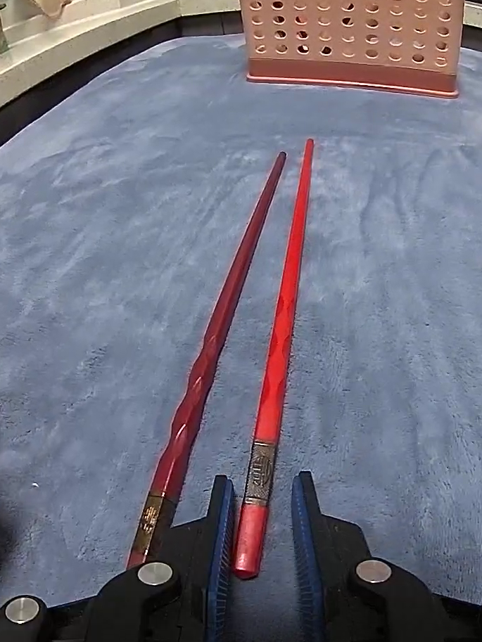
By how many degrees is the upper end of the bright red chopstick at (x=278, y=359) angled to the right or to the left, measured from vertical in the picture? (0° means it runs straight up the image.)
to the right by 9°
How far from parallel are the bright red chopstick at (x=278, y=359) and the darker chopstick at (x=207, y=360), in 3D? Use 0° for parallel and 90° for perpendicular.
3°
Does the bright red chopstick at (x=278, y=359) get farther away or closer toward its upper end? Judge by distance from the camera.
farther away
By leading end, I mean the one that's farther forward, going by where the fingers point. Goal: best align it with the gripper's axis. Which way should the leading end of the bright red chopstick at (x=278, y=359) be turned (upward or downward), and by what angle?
turn it downward by 42°
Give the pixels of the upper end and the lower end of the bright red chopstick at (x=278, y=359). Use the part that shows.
(x=311, y=139) and (x=243, y=579)
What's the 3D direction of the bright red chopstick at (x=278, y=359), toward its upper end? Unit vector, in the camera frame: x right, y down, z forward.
(0.17, -0.74, 0.65)
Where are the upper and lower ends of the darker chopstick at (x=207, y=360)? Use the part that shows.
(x=283, y=152) and (x=142, y=571)
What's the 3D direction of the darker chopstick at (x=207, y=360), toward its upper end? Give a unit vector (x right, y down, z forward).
(0.23, -0.75, 0.63)
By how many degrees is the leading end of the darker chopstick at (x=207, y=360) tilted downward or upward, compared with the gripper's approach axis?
upward by 43°
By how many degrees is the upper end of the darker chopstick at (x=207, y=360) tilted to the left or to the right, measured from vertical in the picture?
to the right by 19°
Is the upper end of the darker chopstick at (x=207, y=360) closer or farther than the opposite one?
farther
